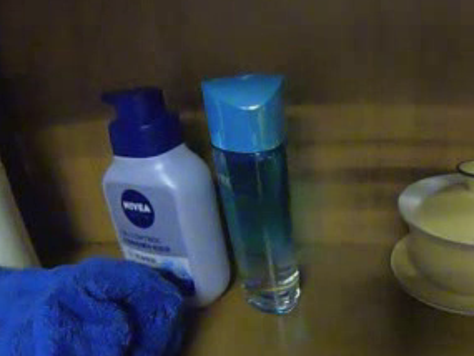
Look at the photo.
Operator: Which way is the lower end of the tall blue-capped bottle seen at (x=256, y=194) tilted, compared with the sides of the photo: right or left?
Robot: Right
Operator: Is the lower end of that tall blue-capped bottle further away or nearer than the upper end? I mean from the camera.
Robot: Further away
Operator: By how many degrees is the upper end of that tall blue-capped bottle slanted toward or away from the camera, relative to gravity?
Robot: Away from the camera by 4 deg
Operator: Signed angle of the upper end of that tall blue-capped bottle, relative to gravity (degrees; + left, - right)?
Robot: 0
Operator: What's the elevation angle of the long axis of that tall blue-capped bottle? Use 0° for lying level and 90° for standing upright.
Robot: 86 deg
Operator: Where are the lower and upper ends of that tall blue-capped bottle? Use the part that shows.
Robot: (x=282, y=314) and (x=237, y=74)
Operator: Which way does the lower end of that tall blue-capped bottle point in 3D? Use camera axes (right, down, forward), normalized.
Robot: (0.18, 0.93, 0.32)
